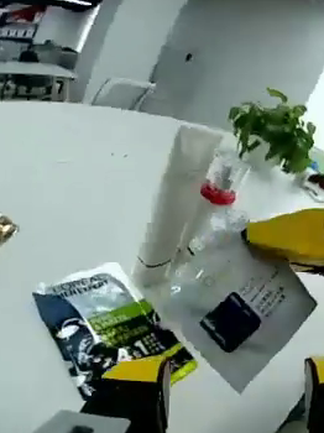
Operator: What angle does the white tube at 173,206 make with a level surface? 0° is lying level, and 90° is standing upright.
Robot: 87 degrees
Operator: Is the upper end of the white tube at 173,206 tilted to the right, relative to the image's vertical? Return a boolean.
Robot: True
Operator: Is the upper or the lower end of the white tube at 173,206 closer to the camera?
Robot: The upper end
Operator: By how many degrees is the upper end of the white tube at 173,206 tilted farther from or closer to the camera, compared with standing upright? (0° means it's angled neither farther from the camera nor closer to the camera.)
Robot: Farther from the camera by 2 degrees
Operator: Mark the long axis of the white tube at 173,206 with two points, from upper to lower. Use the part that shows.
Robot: 204,125 and 147,288
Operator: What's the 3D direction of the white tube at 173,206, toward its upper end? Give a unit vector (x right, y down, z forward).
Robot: x=0.27, y=-0.84, z=-0.46
